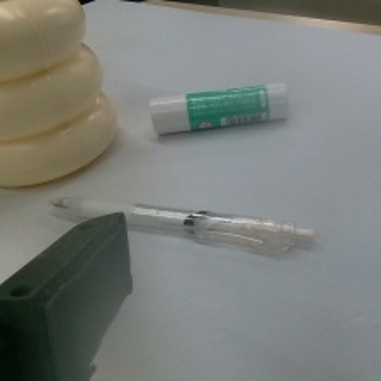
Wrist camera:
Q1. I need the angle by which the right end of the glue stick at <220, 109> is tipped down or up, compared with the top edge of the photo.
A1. Up by 8 deg.

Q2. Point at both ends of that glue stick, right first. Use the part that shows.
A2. <287, 100> and <151, 118>

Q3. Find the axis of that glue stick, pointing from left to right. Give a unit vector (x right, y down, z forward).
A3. [0.98, -0.15, -0.11]

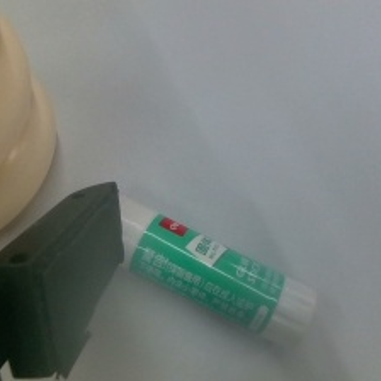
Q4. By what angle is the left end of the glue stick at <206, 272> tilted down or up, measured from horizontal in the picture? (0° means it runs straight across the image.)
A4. Up by 27 deg.

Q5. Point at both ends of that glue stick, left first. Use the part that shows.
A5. <106, 220> and <308, 325>

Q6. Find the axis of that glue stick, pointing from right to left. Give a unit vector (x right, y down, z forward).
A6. [-0.88, -0.45, 0.15]

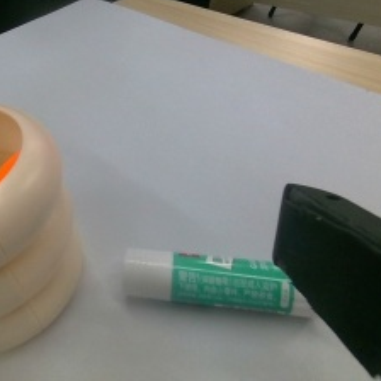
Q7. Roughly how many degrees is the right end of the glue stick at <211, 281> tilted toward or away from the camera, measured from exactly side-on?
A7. Away by 5 deg.

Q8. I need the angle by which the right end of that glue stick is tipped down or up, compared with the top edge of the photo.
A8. Down by 7 deg.

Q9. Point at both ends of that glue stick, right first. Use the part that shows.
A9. <314, 294> and <124, 270>

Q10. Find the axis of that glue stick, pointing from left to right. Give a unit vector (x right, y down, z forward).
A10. [1.00, 0.06, 0.01]

